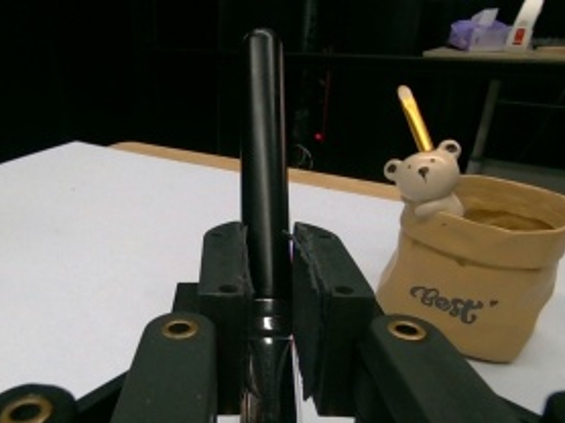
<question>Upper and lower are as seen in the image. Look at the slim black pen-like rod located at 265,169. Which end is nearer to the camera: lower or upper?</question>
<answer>The lower end.</answer>
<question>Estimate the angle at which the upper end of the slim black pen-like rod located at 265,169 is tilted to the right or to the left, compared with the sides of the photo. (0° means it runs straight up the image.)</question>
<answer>To the left by 2°.</answer>
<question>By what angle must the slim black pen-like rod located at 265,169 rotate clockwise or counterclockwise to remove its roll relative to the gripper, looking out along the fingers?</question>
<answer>Turn it clockwise by 1°.</answer>
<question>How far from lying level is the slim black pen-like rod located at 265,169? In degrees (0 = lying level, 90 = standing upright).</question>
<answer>51°.</answer>
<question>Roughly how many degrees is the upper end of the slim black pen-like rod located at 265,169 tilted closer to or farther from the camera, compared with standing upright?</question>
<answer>Farther from the camera by 39°.</answer>
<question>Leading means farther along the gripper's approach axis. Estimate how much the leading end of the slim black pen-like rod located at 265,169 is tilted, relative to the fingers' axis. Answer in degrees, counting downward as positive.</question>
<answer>-61</answer>
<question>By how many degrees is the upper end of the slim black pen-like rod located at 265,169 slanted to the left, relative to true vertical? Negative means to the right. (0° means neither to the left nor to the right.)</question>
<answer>3</answer>
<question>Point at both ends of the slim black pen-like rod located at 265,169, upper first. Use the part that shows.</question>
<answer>261,29 and 270,298</answer>
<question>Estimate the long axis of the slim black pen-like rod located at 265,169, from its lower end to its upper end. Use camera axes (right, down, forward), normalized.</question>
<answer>x=-0.04, y=-0.96, z=0.26</answer>
